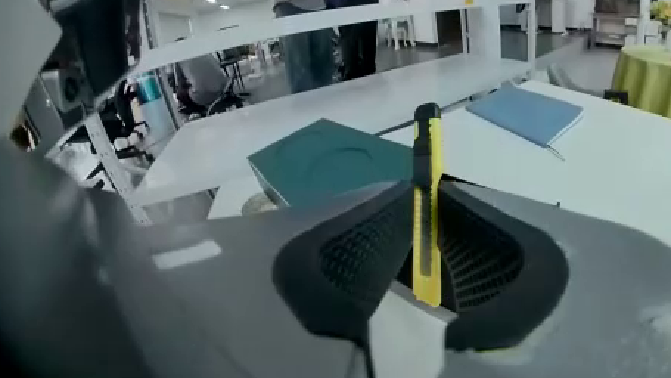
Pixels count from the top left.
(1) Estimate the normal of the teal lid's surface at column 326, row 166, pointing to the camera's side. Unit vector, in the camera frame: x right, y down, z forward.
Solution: x=-0.30, y=-0.71, z=-0.64
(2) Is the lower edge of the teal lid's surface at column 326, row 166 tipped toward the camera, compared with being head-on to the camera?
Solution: Yes
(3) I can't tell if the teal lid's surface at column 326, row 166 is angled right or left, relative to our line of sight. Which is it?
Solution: Left
